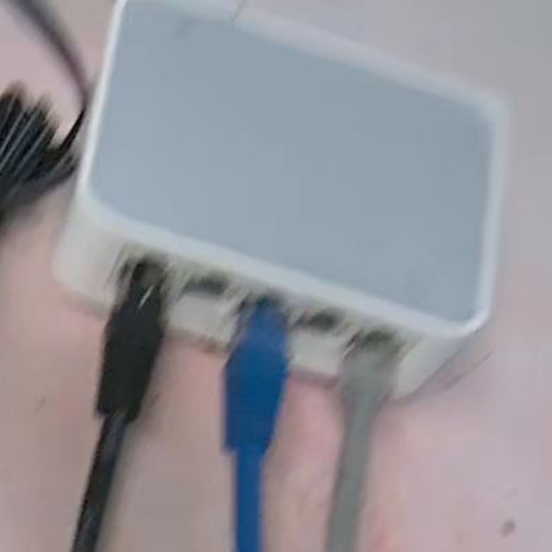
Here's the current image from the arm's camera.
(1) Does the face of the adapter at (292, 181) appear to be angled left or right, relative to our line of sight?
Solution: Right.
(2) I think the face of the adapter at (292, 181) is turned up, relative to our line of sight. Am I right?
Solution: Yep.
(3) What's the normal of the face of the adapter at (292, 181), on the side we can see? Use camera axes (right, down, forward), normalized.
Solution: [0.45, -0.62, -0.65]
